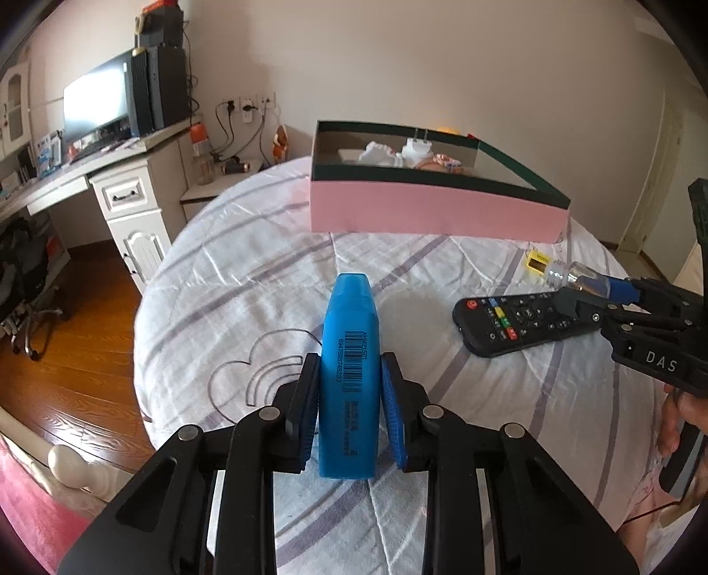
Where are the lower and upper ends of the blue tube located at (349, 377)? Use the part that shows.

(348, 478) and (349, 273)

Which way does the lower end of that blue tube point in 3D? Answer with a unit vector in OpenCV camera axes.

(0.00, 0.86, -0.52)

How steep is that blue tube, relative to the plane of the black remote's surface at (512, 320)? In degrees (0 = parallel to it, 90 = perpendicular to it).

16°

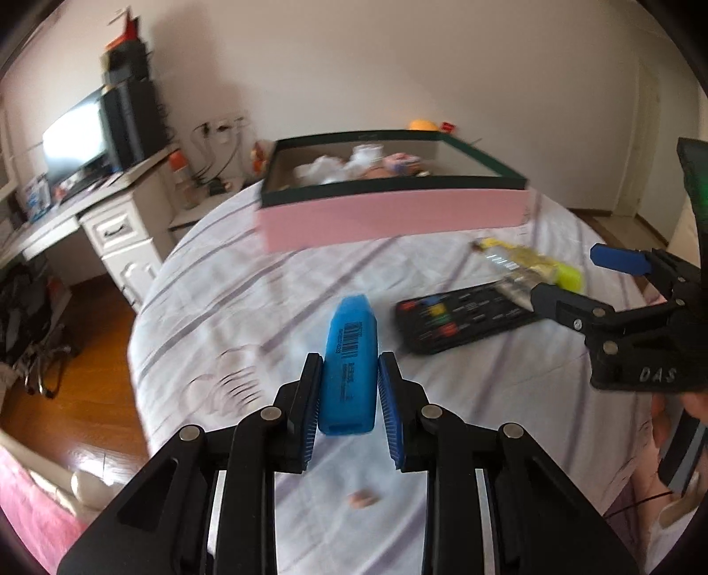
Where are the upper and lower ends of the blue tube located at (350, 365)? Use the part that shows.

(354, 294) and (346, 435)

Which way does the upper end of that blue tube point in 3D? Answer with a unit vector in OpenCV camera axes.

(0.03, -0.59, 0.81)

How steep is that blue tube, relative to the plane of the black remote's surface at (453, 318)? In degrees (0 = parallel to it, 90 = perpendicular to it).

7°

